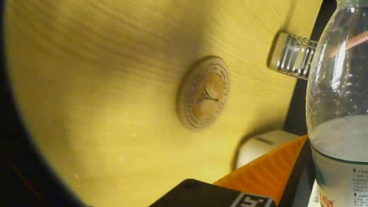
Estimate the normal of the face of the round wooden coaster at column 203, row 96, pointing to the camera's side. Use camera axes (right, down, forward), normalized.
(0.73, 0.27, -0.63)
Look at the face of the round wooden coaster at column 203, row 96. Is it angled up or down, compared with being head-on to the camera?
Down.
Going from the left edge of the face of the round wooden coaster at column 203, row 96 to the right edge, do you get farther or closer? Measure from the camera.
Farther.
